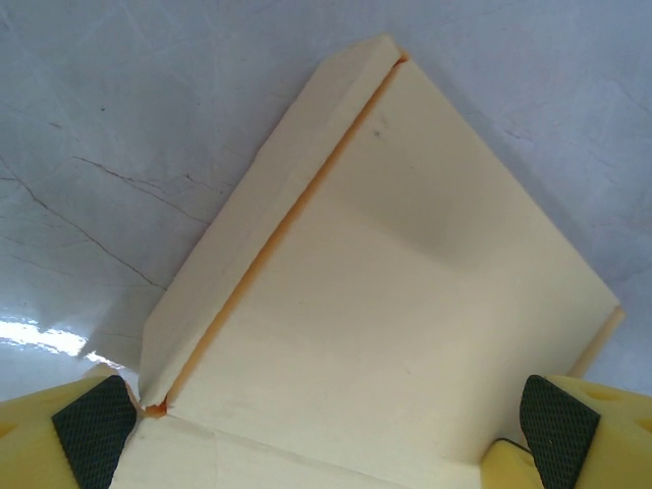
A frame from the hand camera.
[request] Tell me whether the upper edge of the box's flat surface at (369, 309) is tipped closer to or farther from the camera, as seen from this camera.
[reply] closer
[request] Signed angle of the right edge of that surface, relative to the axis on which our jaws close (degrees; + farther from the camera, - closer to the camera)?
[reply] 23
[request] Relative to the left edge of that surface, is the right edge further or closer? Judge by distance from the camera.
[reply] further
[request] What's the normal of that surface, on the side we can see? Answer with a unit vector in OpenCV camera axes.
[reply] [0.41, 0.28, -0.87]
